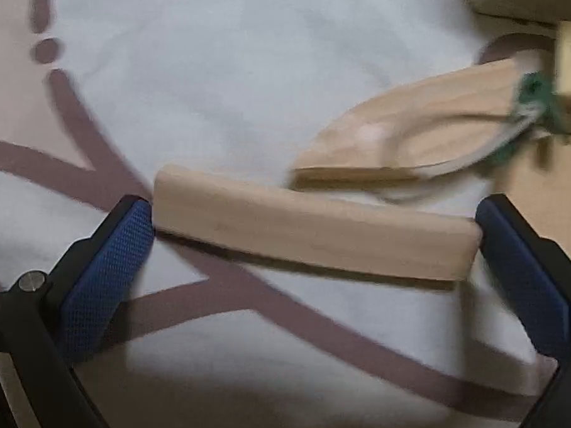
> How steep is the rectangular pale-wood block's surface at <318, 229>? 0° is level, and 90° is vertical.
36°
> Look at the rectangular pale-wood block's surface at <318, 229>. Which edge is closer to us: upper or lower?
upper
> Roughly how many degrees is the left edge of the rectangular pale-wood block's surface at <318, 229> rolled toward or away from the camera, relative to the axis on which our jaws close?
2° away
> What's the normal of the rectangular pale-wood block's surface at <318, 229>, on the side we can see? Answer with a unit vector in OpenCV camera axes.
(-0.09, 0.38, -0.92)
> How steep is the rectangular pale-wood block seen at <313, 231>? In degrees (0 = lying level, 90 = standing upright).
3°
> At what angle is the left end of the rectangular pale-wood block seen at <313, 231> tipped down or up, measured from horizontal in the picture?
10° up
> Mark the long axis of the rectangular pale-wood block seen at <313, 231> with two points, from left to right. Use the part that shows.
<152, 193> and <478, 252>
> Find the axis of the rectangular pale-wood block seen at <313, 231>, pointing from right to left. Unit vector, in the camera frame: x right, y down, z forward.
(-0.98, -0.20, 0.01)
